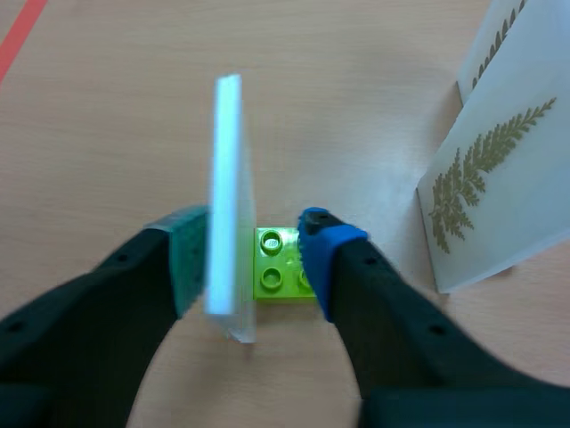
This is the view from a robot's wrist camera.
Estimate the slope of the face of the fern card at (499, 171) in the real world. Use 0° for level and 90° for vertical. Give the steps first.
Normal (right, down, forward): [-0.99, 0.11, 0.06]
Up: [-0.13, -0.35, -0.93]
Result: 88 deg

